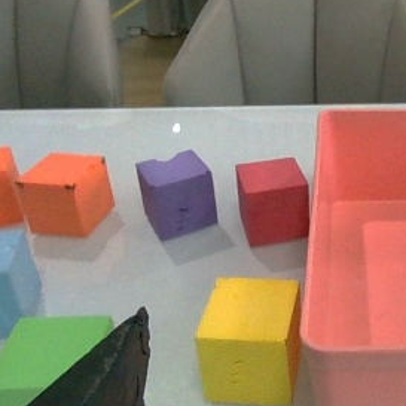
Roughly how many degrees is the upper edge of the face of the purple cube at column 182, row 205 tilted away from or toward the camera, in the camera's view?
30 degrees toward
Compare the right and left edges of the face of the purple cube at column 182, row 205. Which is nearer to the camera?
left
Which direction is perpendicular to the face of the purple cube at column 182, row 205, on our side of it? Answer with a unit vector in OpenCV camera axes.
x=0.34, y=0.48, z=-0.81
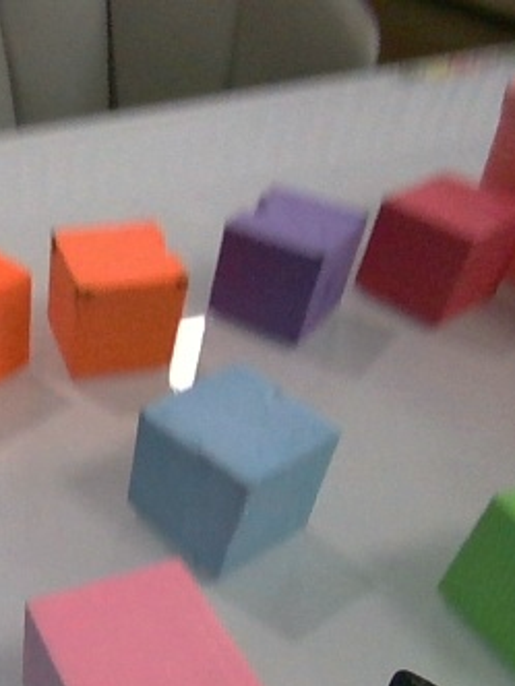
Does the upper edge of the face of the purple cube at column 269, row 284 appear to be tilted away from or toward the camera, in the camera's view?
toward
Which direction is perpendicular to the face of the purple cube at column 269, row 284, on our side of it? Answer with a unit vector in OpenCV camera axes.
x=-0.42, y=0.44, z=-0.79
